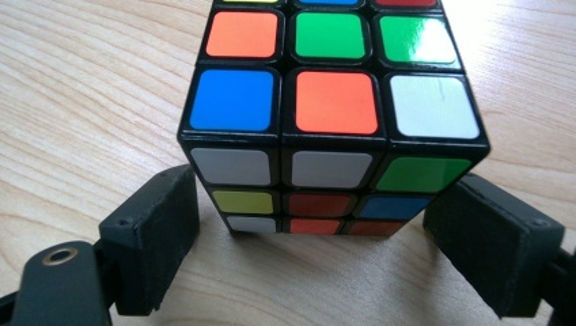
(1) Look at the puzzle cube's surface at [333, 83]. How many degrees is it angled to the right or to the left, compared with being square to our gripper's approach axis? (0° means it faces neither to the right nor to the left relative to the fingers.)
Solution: 1° to the left
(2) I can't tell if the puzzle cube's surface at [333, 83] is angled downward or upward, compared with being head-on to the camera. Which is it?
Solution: upward
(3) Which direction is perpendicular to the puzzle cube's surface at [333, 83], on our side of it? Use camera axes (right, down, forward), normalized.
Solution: [0.00, -0.44, -0.90]
